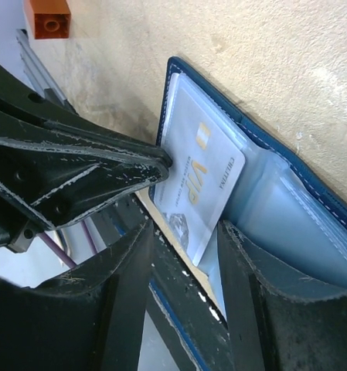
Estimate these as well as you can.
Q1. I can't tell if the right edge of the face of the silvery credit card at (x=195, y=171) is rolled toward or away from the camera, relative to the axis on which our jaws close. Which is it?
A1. Toward

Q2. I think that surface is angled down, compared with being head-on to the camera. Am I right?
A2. Yes

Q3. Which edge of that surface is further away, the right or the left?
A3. Left

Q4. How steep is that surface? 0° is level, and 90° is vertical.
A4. 2°

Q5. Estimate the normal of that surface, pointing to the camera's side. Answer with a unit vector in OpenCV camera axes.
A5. [-0.87, 0.24, -0.43]

